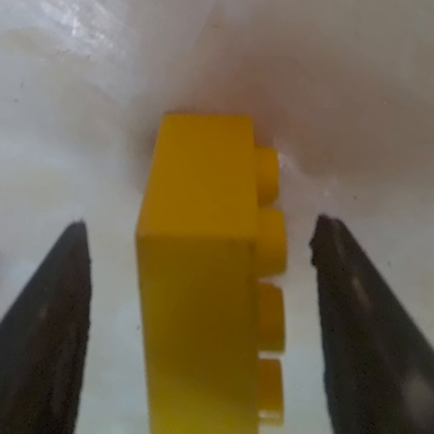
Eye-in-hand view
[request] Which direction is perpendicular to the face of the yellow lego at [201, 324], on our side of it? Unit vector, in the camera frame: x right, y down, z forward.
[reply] [-0.03, 0.63, -0.77]
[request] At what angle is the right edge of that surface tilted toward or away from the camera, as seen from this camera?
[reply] 5 deg toward the camera
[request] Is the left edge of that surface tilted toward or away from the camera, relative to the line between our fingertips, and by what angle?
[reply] 4 deg away from the camera
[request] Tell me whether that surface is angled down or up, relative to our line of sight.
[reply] Down
